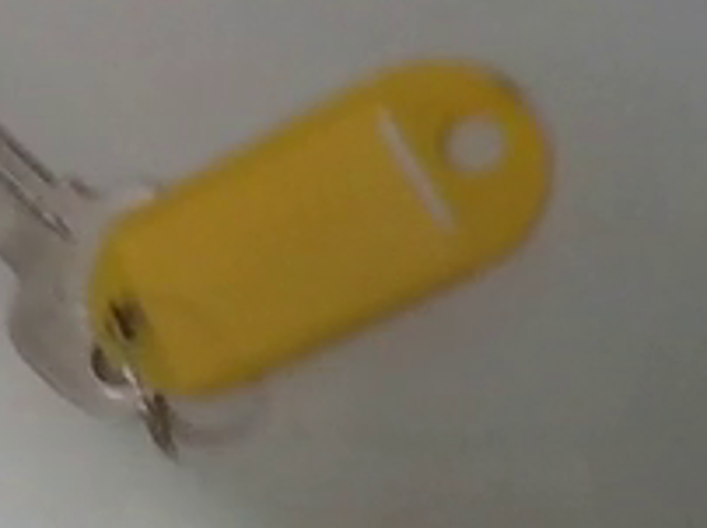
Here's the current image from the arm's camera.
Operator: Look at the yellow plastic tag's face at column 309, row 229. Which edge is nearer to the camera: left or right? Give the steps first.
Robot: Normal (right, down, forward): [-0.19, -0.09, -0.98]
Result: Right
